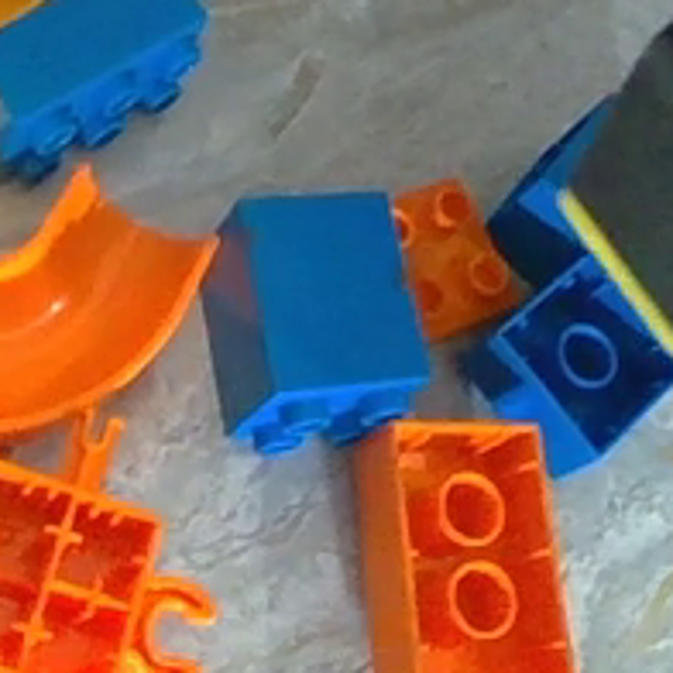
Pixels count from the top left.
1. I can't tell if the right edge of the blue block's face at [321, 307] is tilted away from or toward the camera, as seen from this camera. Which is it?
away
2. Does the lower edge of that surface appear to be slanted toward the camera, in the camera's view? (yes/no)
yes
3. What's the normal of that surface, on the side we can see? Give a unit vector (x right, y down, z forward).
x=0.34, y=-0.30, z=-0.89
